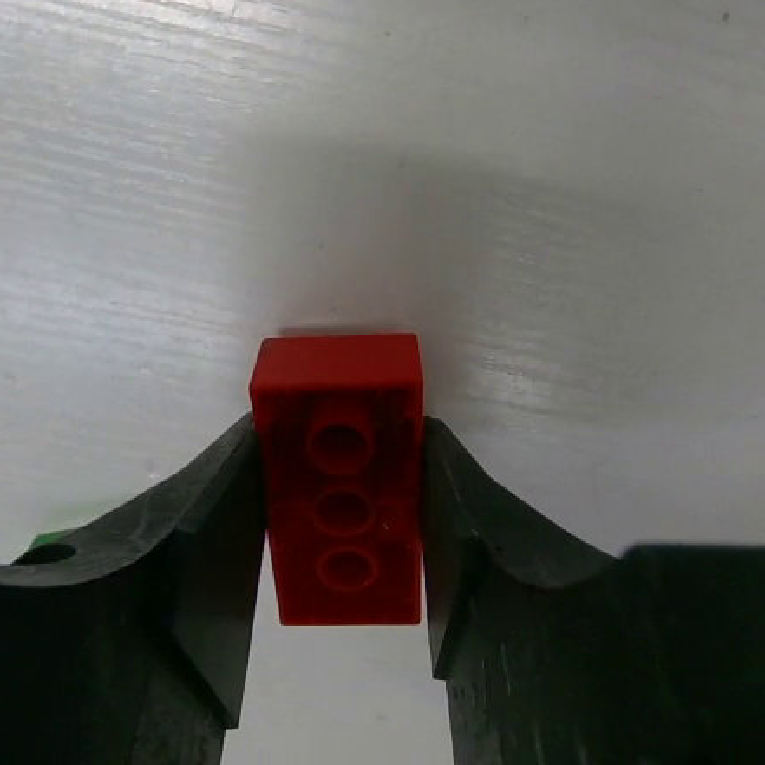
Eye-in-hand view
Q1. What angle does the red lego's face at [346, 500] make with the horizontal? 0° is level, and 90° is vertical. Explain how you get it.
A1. Normal (right, down, forward): [0.00, 0.48, -0.88]
Up: [0.01, 0.52, -0.86]
Result: 2°.

